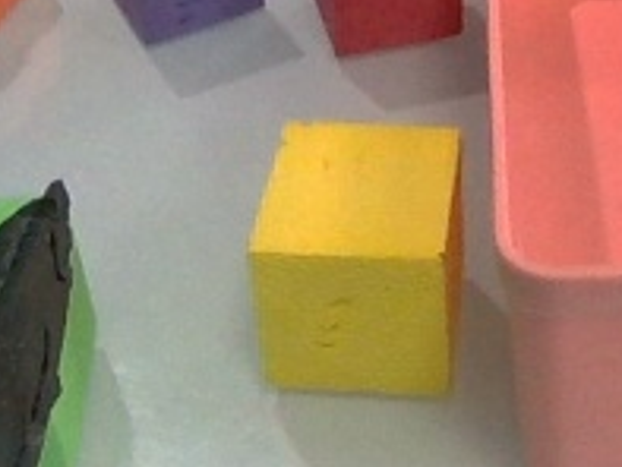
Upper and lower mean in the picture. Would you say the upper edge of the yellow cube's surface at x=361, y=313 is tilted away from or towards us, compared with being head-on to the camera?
Towards.
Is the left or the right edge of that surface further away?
Left.
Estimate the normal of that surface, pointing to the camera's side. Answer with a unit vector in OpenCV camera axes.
[-0.17, 0.70, -0.70]
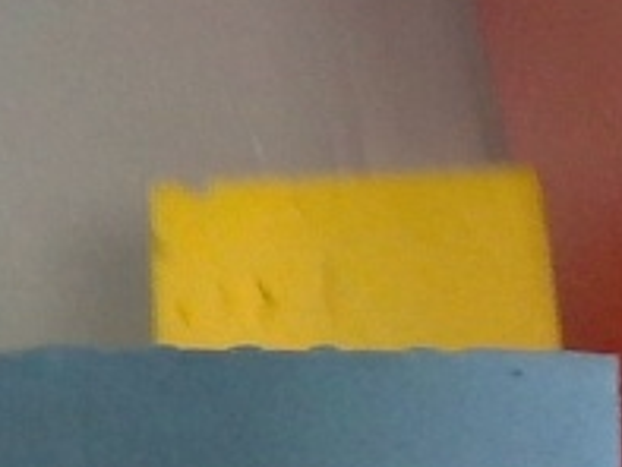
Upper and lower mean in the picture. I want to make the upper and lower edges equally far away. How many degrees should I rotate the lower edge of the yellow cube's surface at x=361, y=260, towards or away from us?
Turn it 25° away from us.
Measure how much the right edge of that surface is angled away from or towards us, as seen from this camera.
8° away.
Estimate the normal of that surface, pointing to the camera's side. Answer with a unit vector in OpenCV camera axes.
[0.09, -0.45, -0.89]
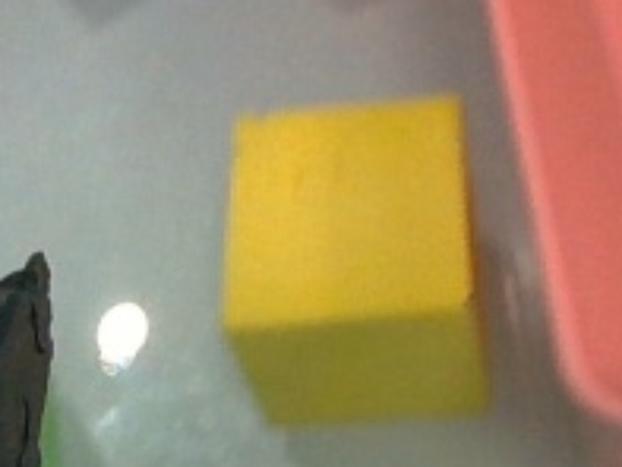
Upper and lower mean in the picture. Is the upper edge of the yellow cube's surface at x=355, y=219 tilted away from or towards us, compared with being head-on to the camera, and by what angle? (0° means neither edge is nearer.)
30° away.
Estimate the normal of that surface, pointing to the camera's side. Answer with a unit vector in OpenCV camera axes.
[-0.20, -0.49, -0.85]
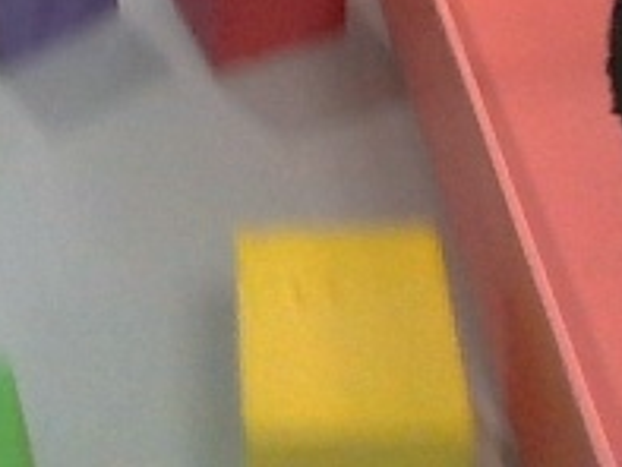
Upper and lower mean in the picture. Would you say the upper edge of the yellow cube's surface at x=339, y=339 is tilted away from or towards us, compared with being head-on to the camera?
Away.
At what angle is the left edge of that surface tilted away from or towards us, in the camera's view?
4° towards.
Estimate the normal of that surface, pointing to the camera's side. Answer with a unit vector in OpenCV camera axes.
[0.04, -0.54, -0.84]
